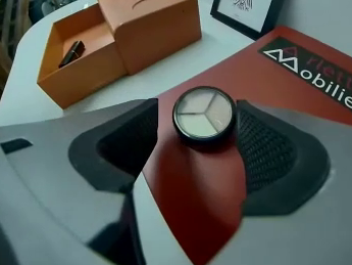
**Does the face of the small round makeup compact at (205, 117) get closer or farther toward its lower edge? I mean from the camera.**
closer

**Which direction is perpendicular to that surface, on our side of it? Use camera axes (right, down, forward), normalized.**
(-0.16, -0.36, -0.92)

